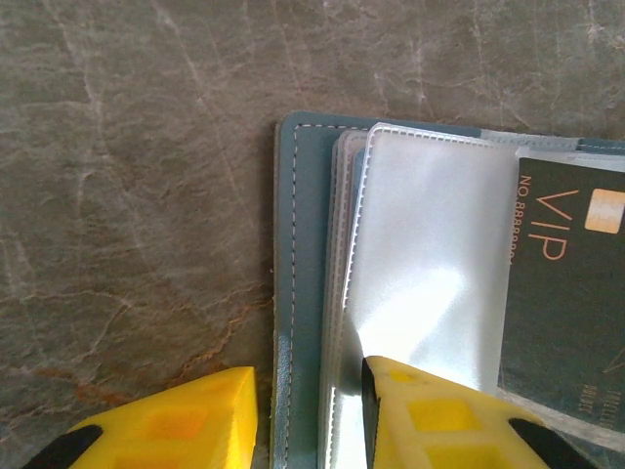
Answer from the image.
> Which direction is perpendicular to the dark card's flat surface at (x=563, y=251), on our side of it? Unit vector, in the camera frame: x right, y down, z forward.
x=-0.26, y=0.14, z=-0.95
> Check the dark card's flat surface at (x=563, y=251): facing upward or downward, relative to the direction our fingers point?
Up.
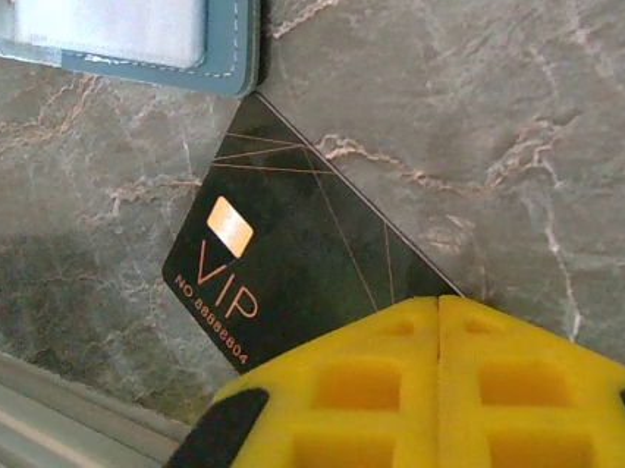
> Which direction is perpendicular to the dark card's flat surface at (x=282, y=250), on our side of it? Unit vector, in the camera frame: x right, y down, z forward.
x=-0.65, y=0.27, z=-0.71
